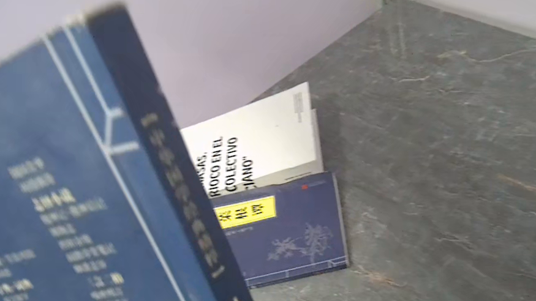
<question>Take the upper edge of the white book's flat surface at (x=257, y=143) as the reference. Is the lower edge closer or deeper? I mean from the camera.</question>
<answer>Closer</answer>
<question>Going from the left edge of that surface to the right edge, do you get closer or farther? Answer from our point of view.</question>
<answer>Closer</answer>
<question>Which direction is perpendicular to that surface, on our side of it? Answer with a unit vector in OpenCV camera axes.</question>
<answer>(-0.36, -0.70, -0.61)</answer>
